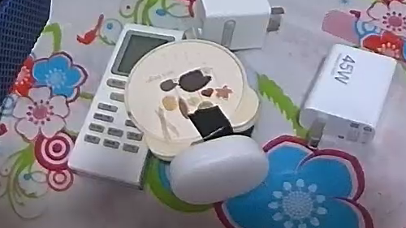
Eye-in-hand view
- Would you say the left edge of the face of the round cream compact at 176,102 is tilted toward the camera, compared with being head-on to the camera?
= Nope.
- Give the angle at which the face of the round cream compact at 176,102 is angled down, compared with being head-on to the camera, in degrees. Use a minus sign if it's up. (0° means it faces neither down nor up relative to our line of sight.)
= -29
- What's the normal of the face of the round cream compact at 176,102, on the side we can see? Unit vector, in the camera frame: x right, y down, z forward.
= x=-0.20, y=-0.45, z=-0.87
